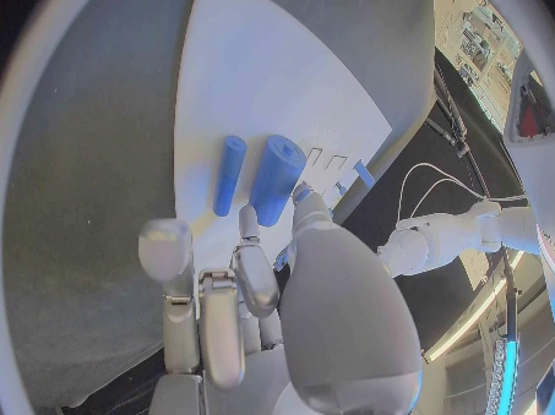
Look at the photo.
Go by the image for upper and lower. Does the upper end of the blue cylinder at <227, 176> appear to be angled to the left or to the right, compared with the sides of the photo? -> To the right
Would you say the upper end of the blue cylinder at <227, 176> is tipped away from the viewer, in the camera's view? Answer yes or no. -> No
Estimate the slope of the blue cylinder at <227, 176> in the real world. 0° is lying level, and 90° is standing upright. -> 0°
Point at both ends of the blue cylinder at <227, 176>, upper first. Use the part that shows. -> <237, 136> and <219, 216>
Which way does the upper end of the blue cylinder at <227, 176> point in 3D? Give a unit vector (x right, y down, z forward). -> x=0.41, y=-0.68, z=-0.60
